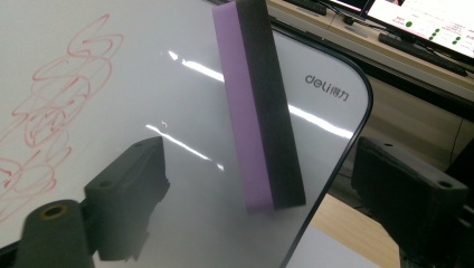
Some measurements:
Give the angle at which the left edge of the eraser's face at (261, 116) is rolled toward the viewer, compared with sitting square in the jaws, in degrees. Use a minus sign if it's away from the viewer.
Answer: -12
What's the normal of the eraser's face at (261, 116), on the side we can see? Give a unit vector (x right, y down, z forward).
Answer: (-0.20, -0.07, -0.98)
